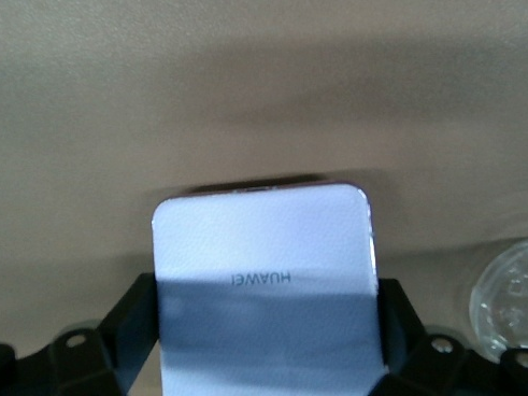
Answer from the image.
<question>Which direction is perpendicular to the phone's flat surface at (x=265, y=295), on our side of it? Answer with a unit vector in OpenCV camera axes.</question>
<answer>x=-0.14, y=0.06, z=-0.99</answer>
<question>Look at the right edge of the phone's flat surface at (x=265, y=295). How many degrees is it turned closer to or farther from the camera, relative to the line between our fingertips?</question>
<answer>Closer to the camera by 3°</answer>
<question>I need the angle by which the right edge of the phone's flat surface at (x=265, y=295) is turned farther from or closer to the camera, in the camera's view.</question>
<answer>Closer to the camera by 8°</answer>
